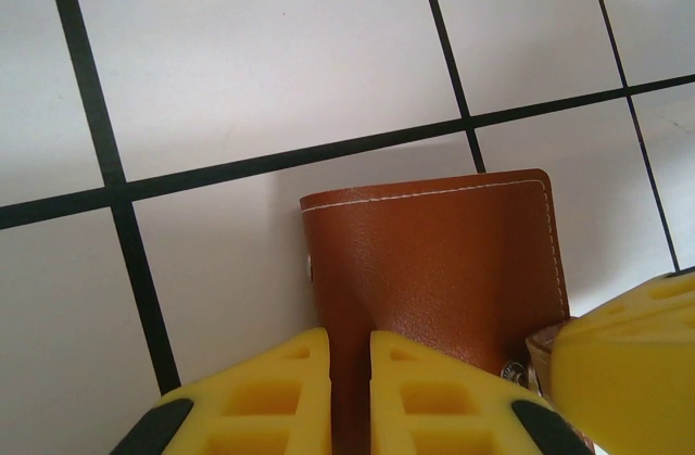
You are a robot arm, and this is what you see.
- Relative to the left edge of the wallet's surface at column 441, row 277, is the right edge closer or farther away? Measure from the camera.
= farther away
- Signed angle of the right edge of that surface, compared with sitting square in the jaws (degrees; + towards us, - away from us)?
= -25
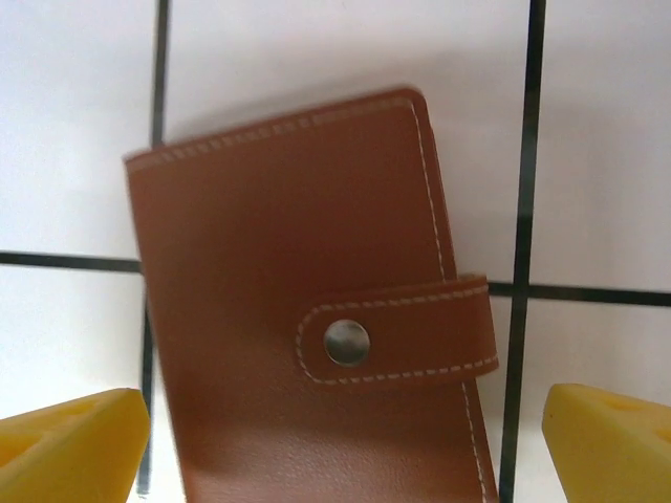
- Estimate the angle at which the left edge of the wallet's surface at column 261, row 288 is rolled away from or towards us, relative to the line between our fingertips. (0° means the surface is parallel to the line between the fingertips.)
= 7° away
